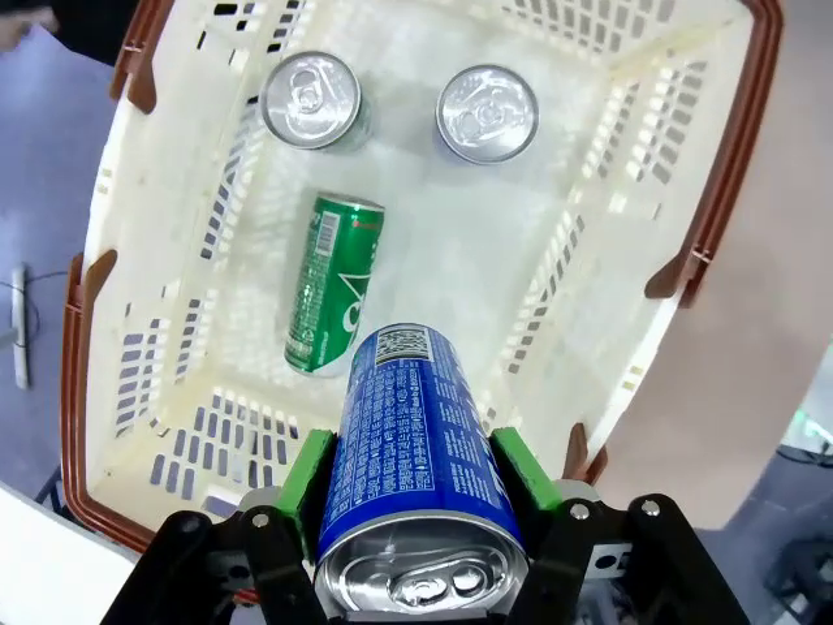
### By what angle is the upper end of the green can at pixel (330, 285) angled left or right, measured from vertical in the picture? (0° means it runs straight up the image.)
13 deg right

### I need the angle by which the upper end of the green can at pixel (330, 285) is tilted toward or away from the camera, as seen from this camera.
16 deg toward

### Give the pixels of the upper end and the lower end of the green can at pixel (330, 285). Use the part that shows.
(353, 197) and (310, 374)

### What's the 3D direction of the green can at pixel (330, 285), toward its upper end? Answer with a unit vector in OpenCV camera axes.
x=0.27, y=-0.92, z=-0.27

